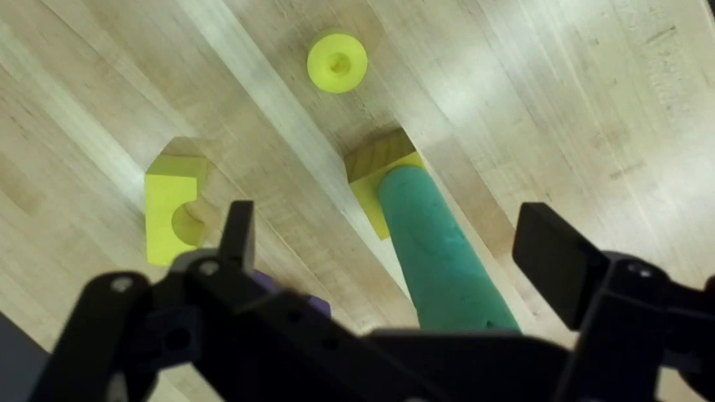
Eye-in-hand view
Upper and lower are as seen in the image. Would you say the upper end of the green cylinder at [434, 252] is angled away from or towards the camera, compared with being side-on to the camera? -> away from the camera
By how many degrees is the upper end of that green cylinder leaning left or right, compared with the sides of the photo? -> left by 24 deg
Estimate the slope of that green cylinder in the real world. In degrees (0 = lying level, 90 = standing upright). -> 88 deg
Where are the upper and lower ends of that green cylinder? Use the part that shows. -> [397, 168] and [475, 346]
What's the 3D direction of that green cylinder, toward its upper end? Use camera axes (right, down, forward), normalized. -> x=-0.11, y=-0.48, z=0.87
